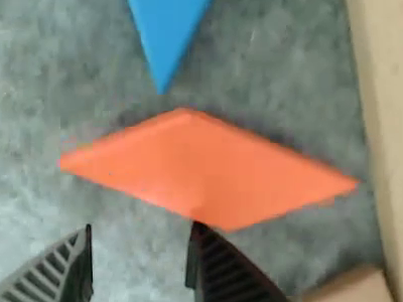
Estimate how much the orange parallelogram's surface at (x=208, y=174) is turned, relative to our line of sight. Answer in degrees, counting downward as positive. 32
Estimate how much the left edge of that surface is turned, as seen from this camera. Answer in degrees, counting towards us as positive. 5
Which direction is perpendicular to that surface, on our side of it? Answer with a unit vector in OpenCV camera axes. [0.07, 0.48, -0.87]
